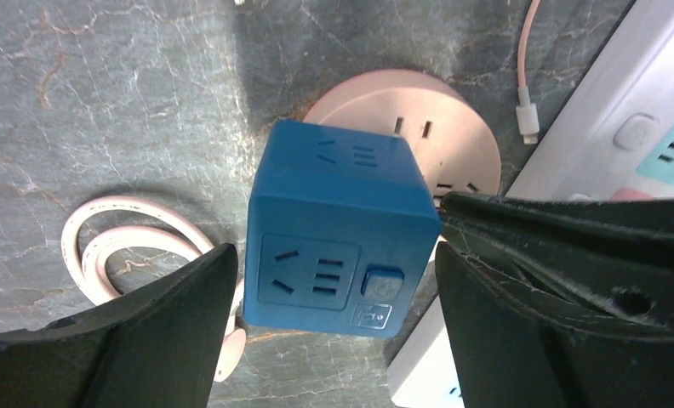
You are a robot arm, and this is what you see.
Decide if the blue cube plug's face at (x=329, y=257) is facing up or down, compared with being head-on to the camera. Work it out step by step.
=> Normal (right, down, forward): (0.03, 0.49, -0.87)
Result: Down.
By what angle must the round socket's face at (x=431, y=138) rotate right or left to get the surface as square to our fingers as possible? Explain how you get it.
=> Normal (right, down, forward): (0.03, 0.55, -0.84)
Fingers: (0.00, -0.77, 0.64)
Result: Turn it left by 2 degrees.
